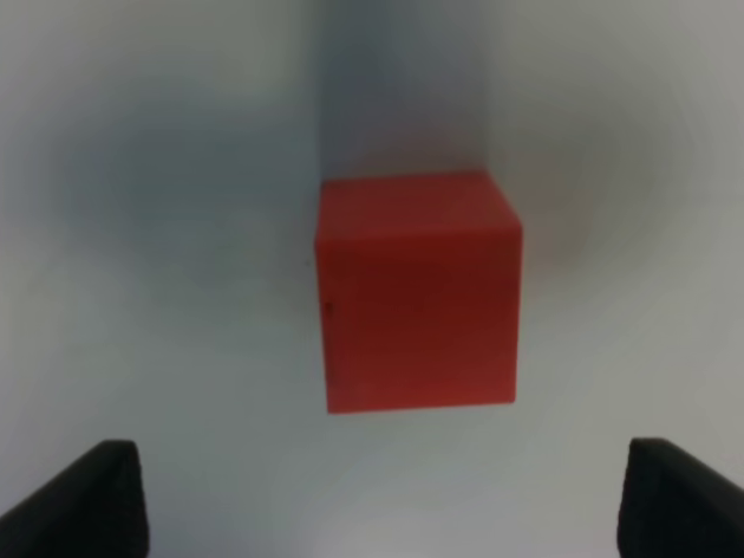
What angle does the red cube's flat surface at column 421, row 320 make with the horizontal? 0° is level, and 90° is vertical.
1°

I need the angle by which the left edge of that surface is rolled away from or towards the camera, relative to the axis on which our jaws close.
towards the camera by 3°

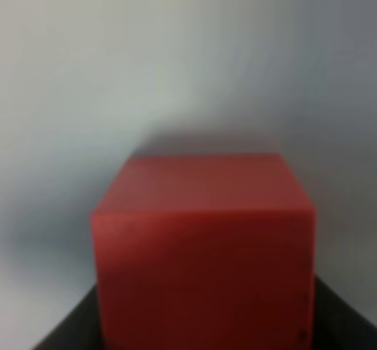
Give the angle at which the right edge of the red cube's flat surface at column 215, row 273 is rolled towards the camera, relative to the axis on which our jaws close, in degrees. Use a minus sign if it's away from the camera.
3

